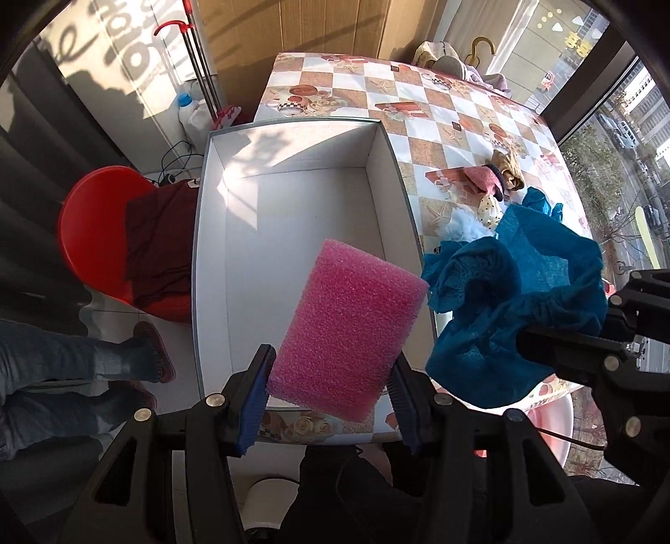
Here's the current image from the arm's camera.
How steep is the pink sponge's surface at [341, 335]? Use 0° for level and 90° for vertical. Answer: 8 deg.
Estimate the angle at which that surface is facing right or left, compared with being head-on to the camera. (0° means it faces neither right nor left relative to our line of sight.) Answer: 2 deg right.
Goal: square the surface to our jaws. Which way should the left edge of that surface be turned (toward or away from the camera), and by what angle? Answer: Turn it 2 deg toward the camera.
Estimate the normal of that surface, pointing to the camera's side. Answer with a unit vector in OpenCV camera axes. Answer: [0.01, -0.14, -0.99]
